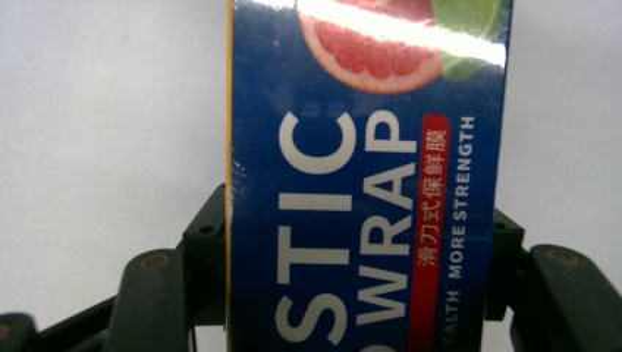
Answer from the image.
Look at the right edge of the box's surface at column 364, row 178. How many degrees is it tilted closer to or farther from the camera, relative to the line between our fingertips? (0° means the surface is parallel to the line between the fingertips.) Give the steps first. Normal (right, down, forward): (0.00, 0.10, -0.99)
Line between the fingertips: (1.00, 0.01, 0.01)
Result: 0°.
